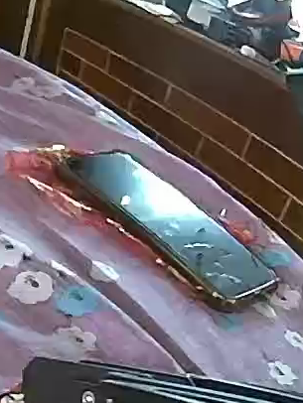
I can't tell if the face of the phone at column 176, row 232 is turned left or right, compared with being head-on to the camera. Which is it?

Right

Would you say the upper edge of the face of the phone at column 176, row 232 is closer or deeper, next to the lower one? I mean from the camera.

Deeper

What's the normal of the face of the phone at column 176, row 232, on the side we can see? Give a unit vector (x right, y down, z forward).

x=0.35, y=-0.83, z=-0.44

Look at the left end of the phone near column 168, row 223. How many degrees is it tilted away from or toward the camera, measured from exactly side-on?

22° away from the camera

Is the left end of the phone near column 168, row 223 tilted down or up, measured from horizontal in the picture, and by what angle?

38° up

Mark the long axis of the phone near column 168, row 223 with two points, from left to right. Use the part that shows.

column 67, row 151 and column 262, row 303

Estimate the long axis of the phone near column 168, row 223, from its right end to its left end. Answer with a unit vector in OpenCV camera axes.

x=-0.74, y=-0.53, z=0.40

